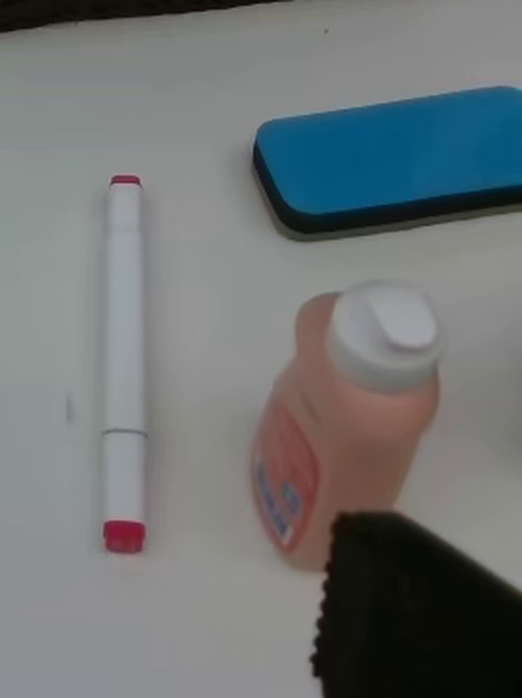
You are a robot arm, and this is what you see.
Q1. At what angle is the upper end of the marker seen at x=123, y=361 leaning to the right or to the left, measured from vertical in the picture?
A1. 0 degrees.

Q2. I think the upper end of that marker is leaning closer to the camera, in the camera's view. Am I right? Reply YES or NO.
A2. NO

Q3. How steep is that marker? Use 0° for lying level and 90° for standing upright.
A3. 1 degree.

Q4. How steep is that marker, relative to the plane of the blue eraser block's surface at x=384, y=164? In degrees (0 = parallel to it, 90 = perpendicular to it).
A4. 2 degrees.

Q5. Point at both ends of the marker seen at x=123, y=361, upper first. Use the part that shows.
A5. x=123, y=176 and x=125, y=552

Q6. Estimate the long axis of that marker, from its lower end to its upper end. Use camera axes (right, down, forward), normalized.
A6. [-0.06, -0.81, 0.58]

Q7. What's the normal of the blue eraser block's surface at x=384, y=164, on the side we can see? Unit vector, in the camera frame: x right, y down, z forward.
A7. [0.18, -0.55, -0.81]

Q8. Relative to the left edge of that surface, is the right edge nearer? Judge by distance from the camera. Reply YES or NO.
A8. NO

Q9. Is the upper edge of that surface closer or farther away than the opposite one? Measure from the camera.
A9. Farther away.

